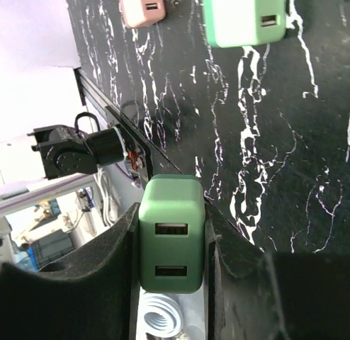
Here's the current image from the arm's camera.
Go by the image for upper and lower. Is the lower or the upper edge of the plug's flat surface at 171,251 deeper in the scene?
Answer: Lower.
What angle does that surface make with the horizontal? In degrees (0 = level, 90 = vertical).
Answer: 62 deg.
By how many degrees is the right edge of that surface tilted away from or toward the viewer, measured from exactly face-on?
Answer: Toward by 5 deg.
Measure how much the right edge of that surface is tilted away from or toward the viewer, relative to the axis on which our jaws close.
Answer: Toward by 2 deg.
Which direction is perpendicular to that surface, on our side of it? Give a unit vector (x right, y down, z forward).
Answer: x=-0.08, y=0.17, z=-0.98
